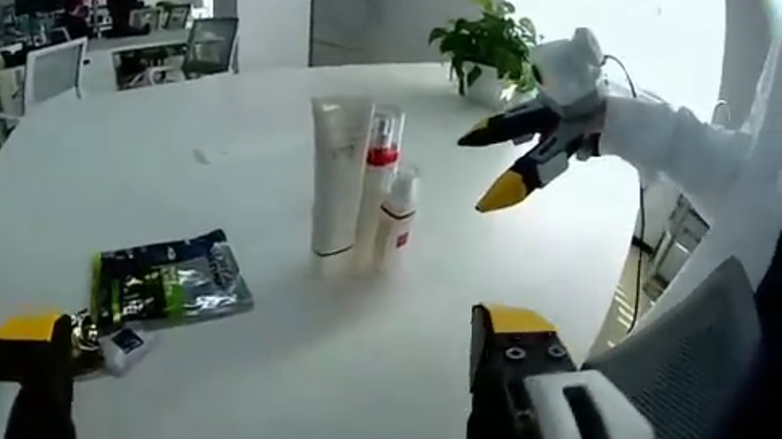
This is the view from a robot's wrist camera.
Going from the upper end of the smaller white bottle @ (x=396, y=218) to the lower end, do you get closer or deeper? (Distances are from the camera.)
Deeper
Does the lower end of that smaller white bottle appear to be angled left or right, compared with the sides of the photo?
Left
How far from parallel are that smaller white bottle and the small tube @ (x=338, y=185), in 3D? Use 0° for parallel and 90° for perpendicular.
7 degrees
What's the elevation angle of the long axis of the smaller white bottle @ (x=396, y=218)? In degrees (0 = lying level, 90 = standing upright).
83 degrees
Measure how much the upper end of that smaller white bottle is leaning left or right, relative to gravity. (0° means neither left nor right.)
Right by 1 degree
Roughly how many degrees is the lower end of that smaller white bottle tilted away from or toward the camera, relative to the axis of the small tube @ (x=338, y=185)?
Toward by 6 degrees
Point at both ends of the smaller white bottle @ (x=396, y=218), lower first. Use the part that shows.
(x=381, y=271) and (x=409, y=164)
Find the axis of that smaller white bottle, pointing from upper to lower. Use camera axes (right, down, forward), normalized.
(-0.21, 0.86, 0.47)
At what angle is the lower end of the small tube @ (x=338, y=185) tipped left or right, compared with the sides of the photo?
Left by 4 degrees
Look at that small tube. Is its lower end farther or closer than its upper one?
Farther
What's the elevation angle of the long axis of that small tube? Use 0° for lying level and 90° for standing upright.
88 degrees
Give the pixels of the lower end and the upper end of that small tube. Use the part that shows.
(x=329, y=274) and (x=343, y=97)
